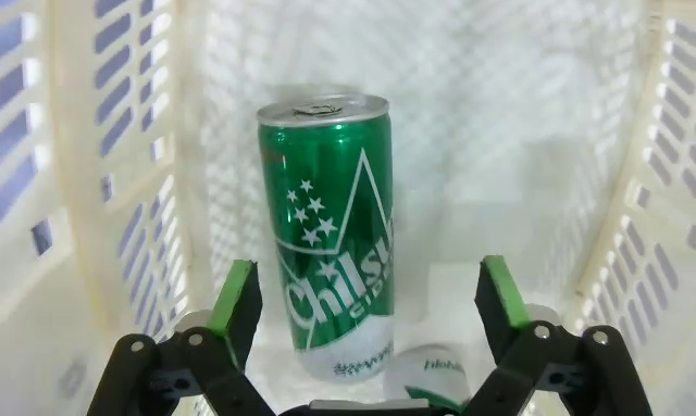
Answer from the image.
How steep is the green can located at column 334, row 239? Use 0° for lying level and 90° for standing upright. 4 degrees
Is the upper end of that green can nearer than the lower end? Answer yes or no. yes
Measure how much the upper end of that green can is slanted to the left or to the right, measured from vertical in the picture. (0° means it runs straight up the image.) 6 degrees left
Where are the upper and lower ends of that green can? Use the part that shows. column 320, row 96 and column 351, row 381
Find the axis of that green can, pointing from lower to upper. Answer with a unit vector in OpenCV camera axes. (-0.08, -0.92, -0.38)
